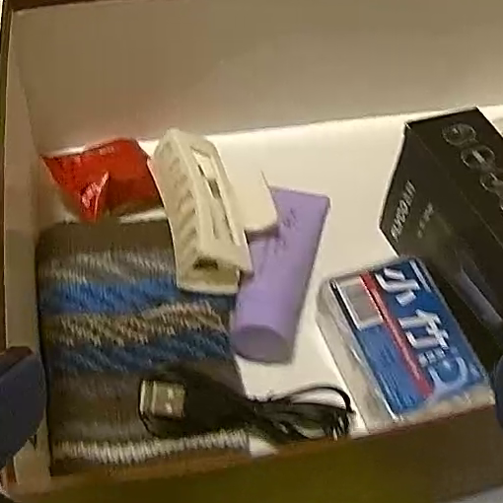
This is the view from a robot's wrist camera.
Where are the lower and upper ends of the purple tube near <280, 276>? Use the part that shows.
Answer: <251, 360> and <308, 191>
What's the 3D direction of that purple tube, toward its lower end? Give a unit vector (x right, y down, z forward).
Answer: (-0.26, 0.66, -0.70)
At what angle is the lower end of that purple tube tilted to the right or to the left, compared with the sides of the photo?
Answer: left by 19 degrees
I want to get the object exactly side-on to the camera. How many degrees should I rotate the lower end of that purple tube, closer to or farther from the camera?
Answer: turn it farther from the camera by 44 degrees
